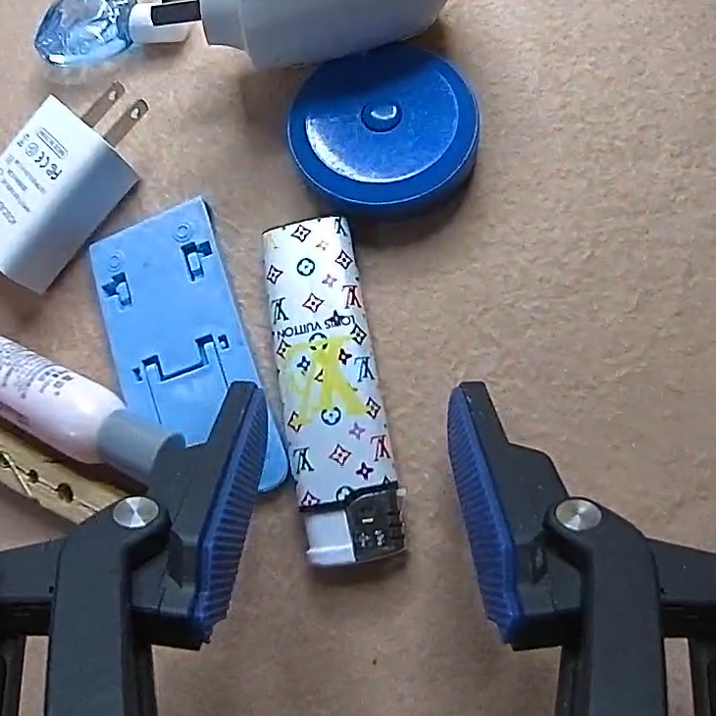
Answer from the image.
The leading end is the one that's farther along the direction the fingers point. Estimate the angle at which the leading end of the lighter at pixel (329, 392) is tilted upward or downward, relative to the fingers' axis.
up by 54°
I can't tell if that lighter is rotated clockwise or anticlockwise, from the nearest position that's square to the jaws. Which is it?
anticlockwise
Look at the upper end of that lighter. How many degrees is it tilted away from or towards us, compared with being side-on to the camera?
away by 8°
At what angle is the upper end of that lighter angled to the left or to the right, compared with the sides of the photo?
left by 8°
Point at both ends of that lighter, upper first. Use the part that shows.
(305, 219) and (356, 563)
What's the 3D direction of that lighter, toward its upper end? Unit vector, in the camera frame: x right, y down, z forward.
[-0.15, -0.97, 0.18]
